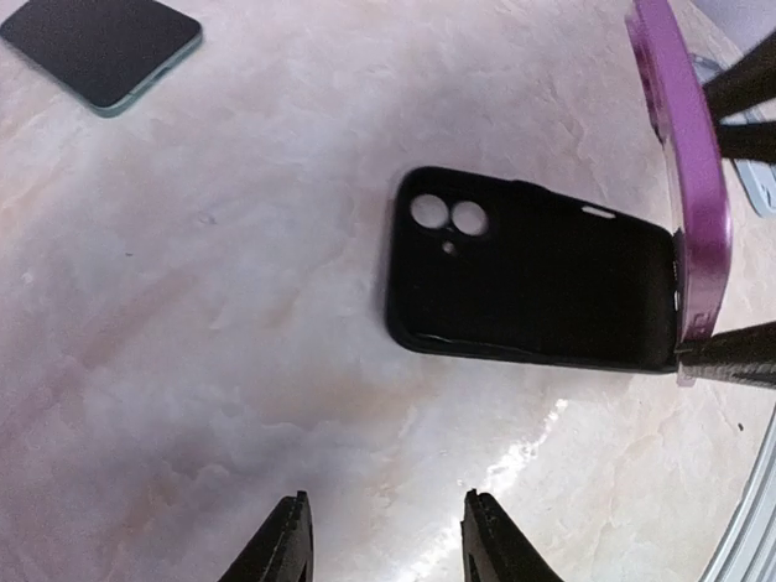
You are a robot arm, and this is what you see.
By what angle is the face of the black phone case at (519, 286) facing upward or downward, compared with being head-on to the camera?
up by 21°
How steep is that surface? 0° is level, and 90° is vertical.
2°
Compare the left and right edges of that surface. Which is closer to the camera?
left
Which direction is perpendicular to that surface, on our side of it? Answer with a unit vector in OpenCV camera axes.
x=0.17, y=-0.31, z=-0.94
